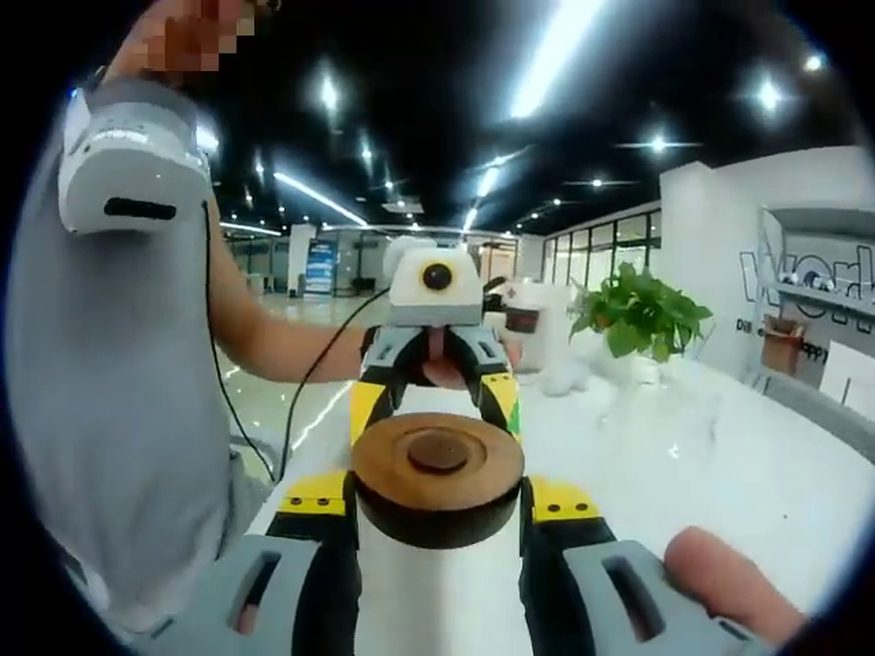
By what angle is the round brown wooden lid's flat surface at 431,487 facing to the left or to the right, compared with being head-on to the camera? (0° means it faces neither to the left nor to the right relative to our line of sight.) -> 0°
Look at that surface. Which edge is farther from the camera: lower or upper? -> the upper edge
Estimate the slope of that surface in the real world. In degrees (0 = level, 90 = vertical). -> 8°
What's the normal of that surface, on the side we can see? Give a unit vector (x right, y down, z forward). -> [0.02, -0.95, -0.32]
